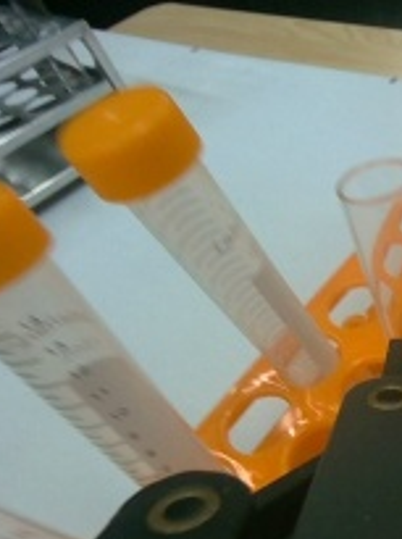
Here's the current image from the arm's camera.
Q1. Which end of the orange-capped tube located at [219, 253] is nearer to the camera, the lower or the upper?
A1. the upper end

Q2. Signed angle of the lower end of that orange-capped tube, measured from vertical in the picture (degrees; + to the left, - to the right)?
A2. -39

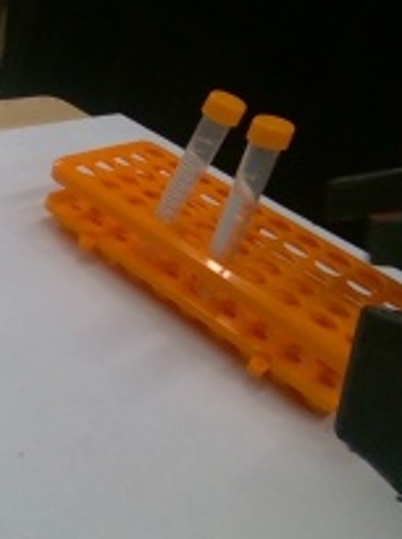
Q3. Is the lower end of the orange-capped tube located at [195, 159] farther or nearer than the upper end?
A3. farther

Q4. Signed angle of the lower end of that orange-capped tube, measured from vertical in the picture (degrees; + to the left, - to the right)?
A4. 29

